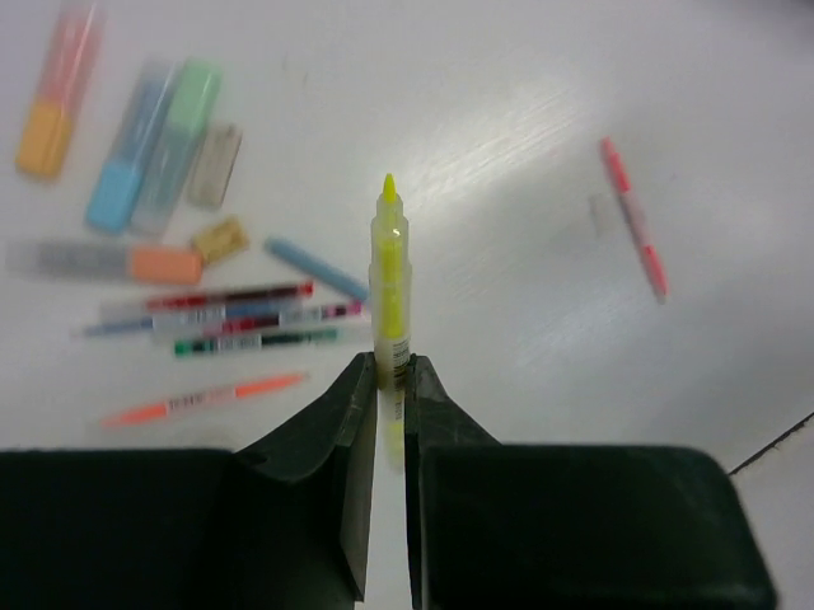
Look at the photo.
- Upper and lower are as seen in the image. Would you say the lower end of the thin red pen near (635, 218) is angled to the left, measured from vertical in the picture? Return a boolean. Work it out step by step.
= Ends: lower (664, 297); upper (605, 138)
Result: False
